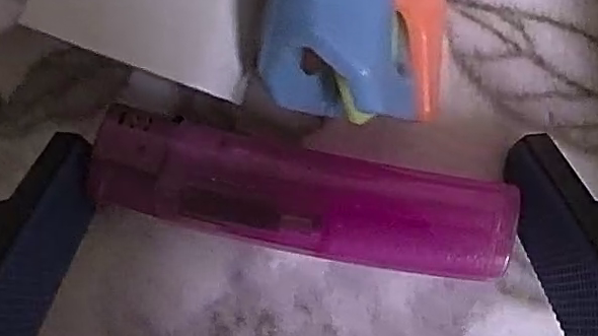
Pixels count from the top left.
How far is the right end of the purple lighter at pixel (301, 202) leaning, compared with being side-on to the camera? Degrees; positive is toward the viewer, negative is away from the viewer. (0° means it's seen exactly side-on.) 3
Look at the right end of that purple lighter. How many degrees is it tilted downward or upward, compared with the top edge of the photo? 12° down.
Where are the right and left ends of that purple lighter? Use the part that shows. (513, 237) and (93, 149)
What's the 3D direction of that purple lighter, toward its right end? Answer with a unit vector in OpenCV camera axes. (0.98, 0.21, -0.06)
